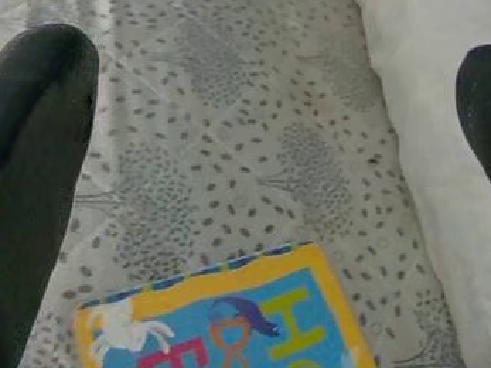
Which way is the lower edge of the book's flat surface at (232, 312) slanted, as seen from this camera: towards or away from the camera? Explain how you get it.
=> Normal (right, down, forward): [0.32, -0.46, -0.82]
Result: towards
